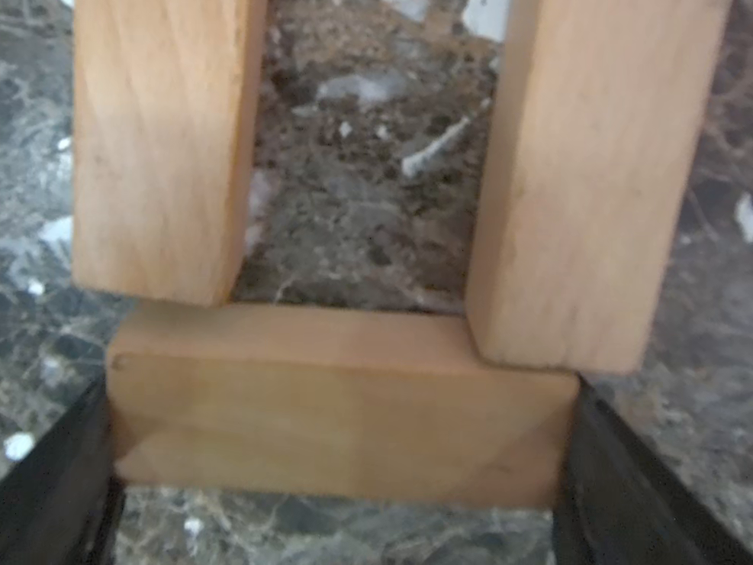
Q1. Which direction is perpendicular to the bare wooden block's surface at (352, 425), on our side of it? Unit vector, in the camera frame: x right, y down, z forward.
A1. (0.06, 0.51, -0.86)

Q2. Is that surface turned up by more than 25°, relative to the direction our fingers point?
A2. No.

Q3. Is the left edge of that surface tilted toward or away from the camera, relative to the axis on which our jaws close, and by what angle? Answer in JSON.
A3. {"direction": "away", "degrees": 1}

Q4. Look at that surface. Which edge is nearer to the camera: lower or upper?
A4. Upper.

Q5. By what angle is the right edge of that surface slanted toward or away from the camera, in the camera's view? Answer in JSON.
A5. {"direction": "away", "degrees": 1}

